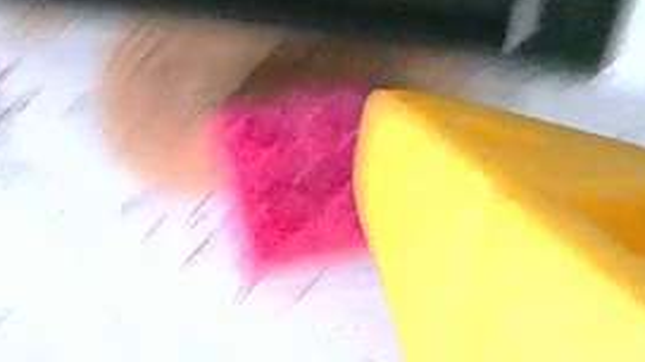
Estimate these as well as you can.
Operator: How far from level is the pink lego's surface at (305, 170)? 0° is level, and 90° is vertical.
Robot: 5 degrees
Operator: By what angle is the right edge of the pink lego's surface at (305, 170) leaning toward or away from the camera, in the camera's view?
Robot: away by 1 degree
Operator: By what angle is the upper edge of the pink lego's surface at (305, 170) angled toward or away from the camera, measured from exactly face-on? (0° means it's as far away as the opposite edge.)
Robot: toward by 1 degree
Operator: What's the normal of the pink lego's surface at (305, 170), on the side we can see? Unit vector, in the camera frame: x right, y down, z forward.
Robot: (0.03, 0.02, -1.00)
